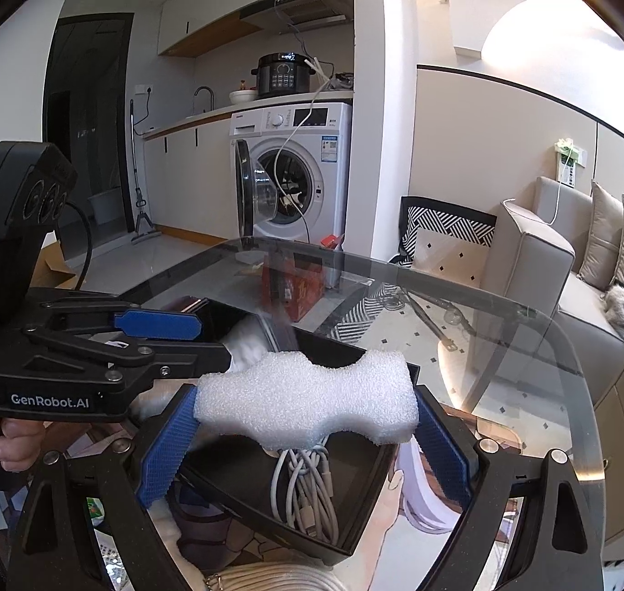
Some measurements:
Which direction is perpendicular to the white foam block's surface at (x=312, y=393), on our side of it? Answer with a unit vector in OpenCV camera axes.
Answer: (-0.04, -0.74, -0.67)
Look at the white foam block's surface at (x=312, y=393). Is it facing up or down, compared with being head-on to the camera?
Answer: Up
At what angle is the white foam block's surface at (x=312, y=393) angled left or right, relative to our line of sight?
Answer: Left by 2 degrees
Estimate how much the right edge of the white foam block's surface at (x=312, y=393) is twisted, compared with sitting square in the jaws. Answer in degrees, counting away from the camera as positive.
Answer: -3
